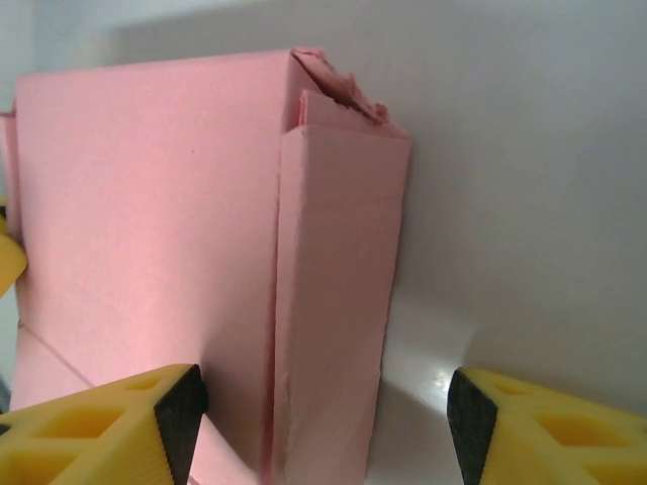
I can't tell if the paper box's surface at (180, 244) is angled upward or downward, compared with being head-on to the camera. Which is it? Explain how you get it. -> Normal (right, down, forward): x=-0.60, y=0.10, z=-0.79
Result: Downward
